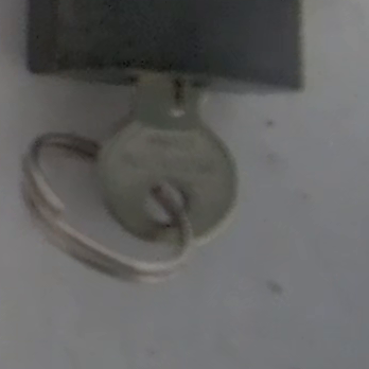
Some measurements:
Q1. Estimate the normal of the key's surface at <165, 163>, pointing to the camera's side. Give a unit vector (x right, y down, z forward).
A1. [0.47, 0.03, -0.88]

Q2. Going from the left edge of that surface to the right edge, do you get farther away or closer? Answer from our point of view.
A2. farther away

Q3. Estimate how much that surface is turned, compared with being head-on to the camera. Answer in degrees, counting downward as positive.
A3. 1

